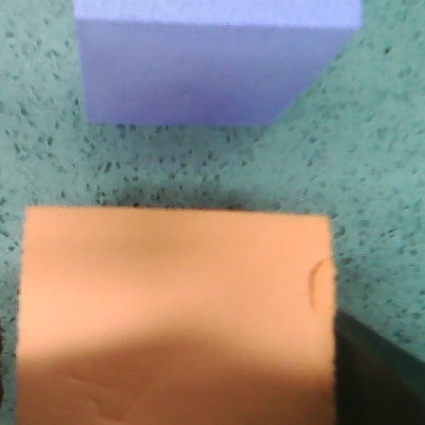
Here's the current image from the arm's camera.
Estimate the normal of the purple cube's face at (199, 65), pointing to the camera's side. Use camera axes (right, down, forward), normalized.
(0.03, 0.98, -0.18)
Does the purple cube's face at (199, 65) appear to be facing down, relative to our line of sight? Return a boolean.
True
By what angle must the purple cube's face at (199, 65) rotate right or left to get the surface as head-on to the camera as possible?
Turn it 4 degrees left
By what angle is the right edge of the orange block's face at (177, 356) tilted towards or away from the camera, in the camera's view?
7 degrees away
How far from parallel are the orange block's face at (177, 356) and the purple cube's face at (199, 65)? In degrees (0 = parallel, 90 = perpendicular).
89 degrees
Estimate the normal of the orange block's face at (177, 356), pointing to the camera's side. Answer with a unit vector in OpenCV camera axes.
(0.18, -0.20, -0.96)
